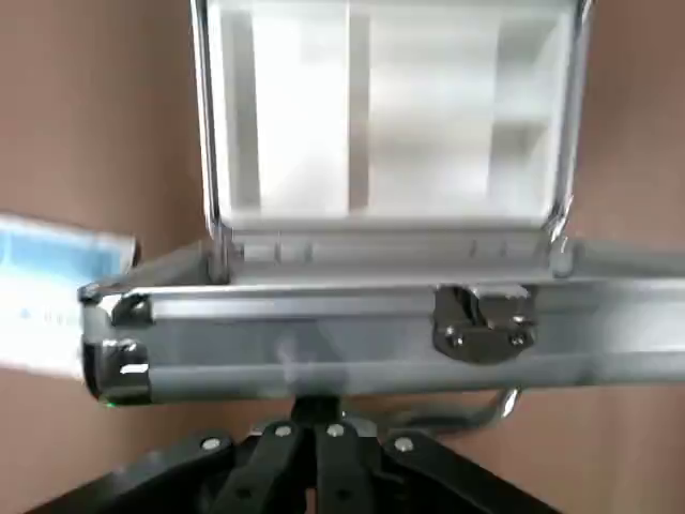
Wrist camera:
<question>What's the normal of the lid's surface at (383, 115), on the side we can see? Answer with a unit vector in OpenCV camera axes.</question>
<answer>x=0.01, y=0.20, z=-0.98</answer>
